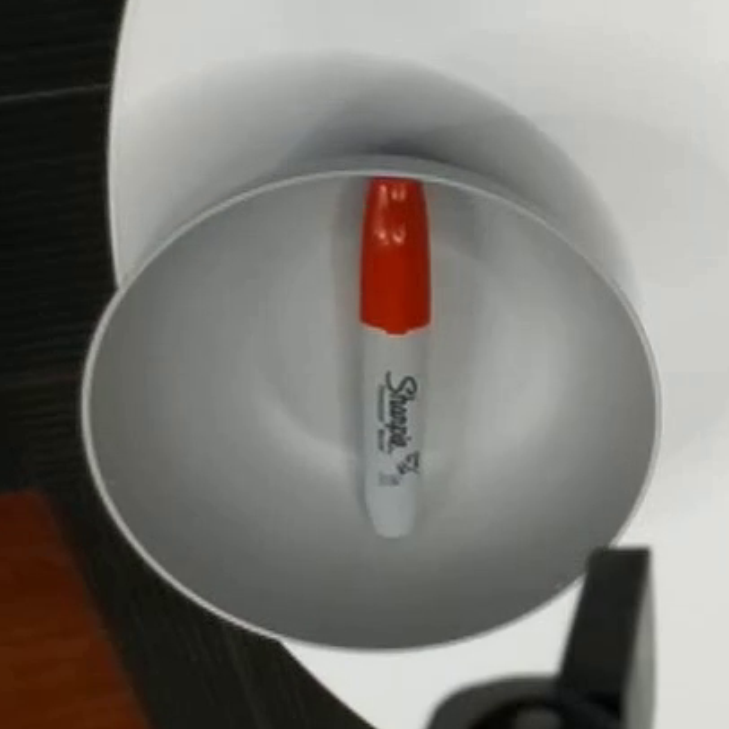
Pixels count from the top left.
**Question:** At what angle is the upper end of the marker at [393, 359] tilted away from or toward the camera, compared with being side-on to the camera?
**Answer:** 29 degrees toward the camera

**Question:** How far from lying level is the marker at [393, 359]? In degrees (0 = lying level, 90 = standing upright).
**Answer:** 1 degree

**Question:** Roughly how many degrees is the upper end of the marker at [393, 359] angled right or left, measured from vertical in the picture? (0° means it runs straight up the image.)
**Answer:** 1 degree right

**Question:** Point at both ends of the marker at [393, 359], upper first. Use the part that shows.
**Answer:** [396, 178] and [391, 537]

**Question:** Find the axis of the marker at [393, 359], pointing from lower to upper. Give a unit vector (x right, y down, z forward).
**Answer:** (0.01, -0.88, -0.48)

